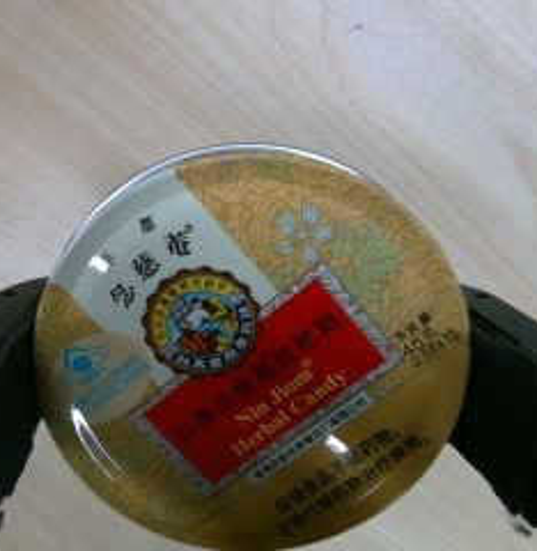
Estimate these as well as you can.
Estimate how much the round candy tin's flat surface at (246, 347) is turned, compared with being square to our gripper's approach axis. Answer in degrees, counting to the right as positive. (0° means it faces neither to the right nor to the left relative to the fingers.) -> -2
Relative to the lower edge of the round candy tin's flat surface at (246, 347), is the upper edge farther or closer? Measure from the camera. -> closer
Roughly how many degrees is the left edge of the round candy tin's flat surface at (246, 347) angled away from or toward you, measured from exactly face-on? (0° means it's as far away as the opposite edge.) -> toward by 5 deg
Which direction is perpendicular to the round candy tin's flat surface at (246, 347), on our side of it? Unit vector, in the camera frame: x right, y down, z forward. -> [0.13, 0.24, -0.96]
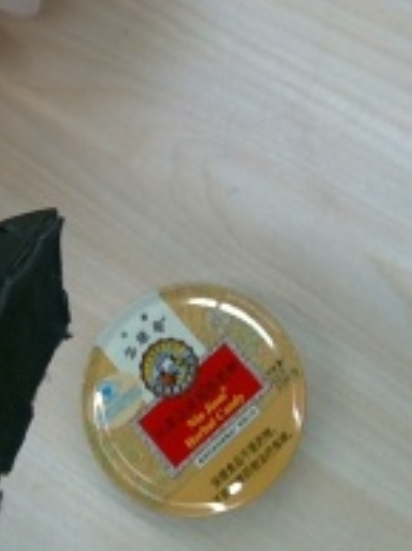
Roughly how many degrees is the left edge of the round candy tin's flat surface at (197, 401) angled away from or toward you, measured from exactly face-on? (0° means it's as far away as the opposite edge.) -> away by 1 deg
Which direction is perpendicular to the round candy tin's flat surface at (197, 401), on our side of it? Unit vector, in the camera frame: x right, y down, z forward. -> [0.00, -0.12, -0.99]
